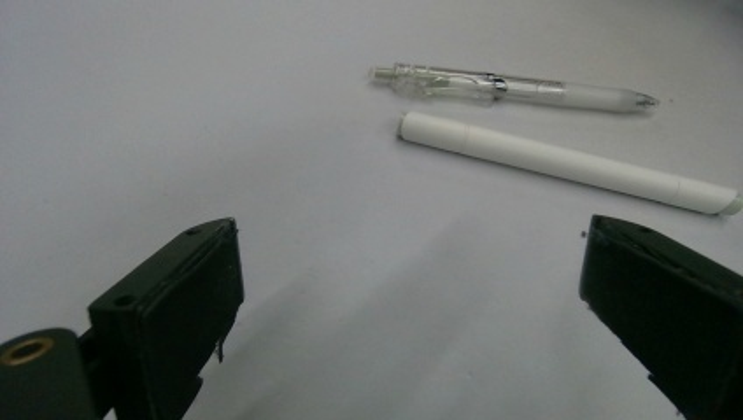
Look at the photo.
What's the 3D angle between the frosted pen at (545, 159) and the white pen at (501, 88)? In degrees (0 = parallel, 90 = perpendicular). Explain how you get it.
Ends: right (742, 206); left (400, 123)
Axis, left to right (right, down, forward): (0.97, 0.24, -0.03)
Other ends: right (658, 103); left (370, 76)
Other axis, left to right: (1.00, 0.07, 0.06)
Result: 11°
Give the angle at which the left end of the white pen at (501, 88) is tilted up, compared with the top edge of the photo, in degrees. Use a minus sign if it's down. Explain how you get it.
Ends: left (370, 76); right (658, 103)
Result: 5
